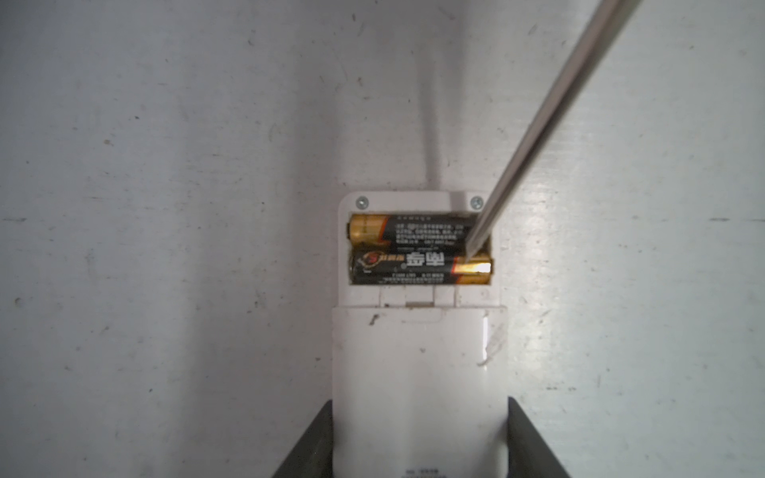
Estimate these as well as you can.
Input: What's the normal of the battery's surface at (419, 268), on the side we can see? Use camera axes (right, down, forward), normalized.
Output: x=-0.07, y=-0.33, z=-0.94
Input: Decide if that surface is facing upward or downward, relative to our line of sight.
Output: up
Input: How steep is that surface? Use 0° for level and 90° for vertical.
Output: 16°
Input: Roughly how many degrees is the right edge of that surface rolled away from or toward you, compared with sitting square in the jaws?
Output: 1° away
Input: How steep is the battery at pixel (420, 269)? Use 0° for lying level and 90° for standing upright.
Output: 2°
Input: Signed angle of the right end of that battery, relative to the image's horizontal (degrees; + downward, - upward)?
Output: 3
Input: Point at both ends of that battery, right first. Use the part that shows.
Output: (492, 272) and (350, 266)
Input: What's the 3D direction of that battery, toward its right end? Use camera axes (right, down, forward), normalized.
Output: x=1.00, y=0.04, z=-0.09
